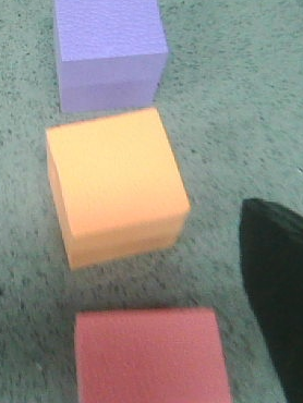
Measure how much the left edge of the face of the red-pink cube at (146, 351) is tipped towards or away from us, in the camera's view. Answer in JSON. {"direction": "towards", "degrees": 7}
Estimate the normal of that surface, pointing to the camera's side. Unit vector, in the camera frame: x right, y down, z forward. x=0.13, y=-0.37, z=-0.92
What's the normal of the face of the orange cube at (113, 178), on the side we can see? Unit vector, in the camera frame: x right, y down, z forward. x=0.13, y=-0.35, z=-0.93
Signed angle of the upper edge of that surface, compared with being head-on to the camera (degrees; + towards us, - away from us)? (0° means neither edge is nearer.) -23
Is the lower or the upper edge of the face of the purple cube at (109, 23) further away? upper
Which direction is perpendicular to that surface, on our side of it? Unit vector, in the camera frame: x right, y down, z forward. x=0.15, y=-0.33, z=-0.93
